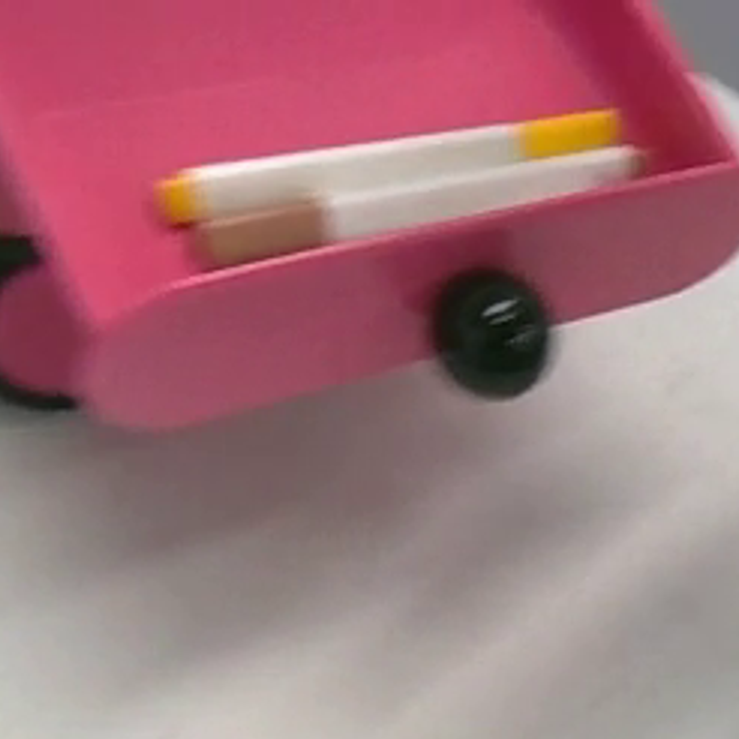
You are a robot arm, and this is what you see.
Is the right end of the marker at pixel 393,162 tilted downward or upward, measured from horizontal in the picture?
up
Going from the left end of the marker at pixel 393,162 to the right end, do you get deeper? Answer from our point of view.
yes
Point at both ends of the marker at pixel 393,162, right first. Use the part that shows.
620,127 and 155,199
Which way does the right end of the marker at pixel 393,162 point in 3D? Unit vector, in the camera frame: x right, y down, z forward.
(0.92, -0.24, 0.32)
